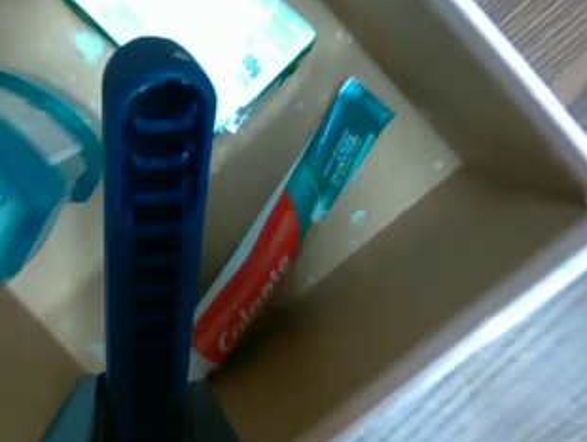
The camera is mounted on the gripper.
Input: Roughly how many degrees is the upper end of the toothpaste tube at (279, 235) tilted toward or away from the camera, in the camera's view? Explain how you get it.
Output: Ends: upper (376, 91); lower (185, 373)
Axis, lower to upper (right, down, forward): [0.55, -0.83, -0.04]
Result: Toward by 5°
